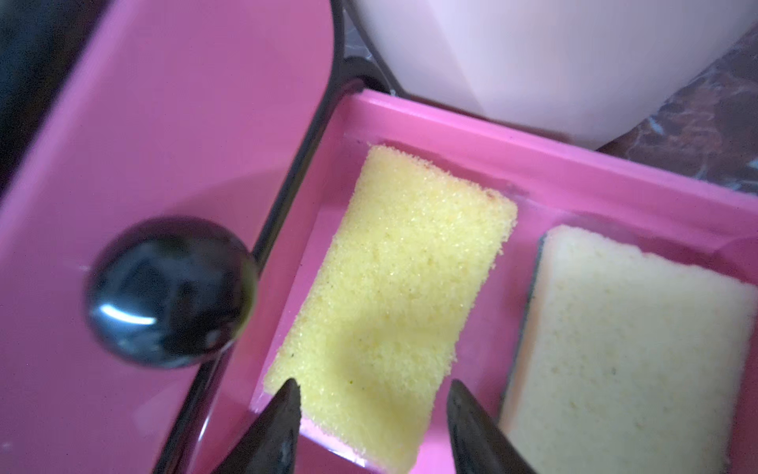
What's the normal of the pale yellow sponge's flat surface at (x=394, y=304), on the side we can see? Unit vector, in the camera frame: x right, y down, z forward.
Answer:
[-0.01, -0.11, -0.99]
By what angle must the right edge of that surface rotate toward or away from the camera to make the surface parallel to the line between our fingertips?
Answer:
turn it 2° away from the camera
